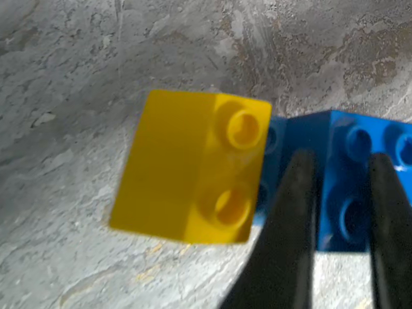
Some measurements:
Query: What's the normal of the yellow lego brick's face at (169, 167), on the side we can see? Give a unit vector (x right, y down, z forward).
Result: x=-0.63, y=-0.08, z=-0.77
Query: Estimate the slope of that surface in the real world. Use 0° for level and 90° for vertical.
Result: 50 deg
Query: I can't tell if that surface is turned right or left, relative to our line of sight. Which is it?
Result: left
